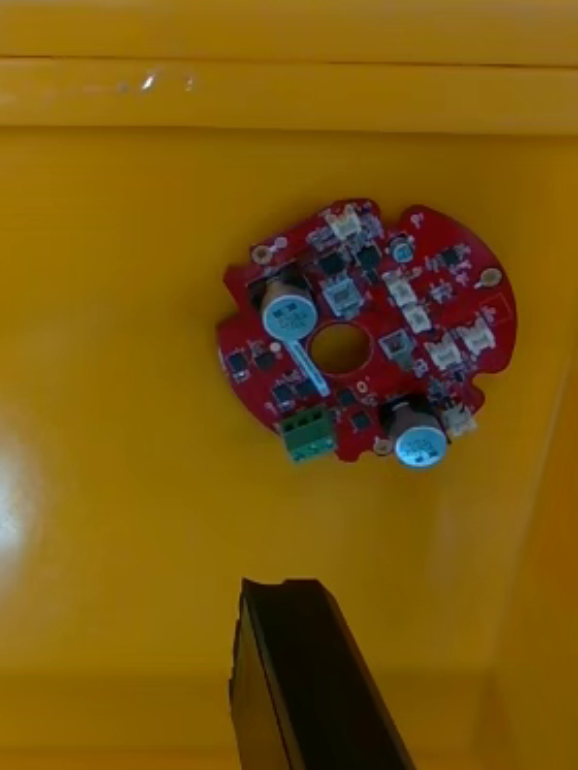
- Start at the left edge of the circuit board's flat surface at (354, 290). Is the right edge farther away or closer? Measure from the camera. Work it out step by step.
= Normal (right, down, forward): x=0.08, y=0.56, z=-0.82
Result: Farther away
